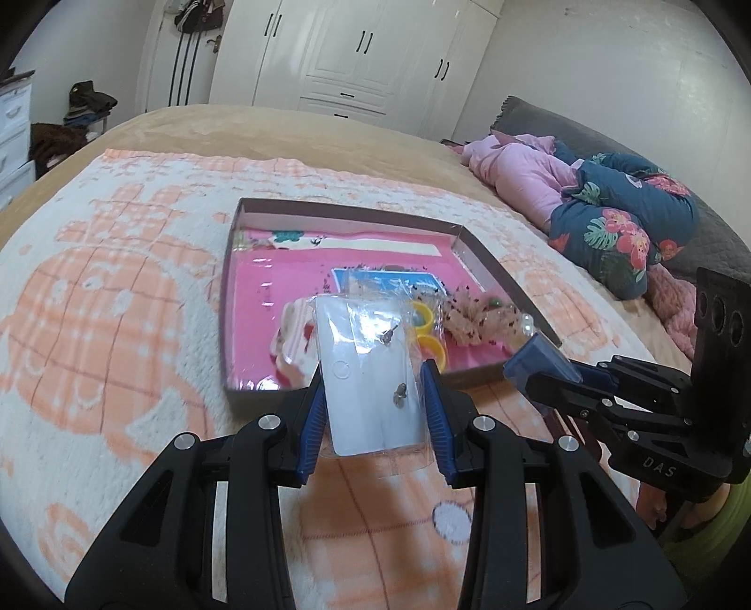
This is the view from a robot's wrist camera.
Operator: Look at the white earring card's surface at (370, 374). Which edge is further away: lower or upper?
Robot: Upper
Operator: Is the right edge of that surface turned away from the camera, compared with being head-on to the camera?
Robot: Yep
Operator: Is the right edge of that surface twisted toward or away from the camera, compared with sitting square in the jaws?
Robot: Away
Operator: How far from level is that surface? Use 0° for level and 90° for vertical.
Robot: 16 degrees
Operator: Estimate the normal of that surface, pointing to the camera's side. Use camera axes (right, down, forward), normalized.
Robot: (0.31, -0.51, -0.80)
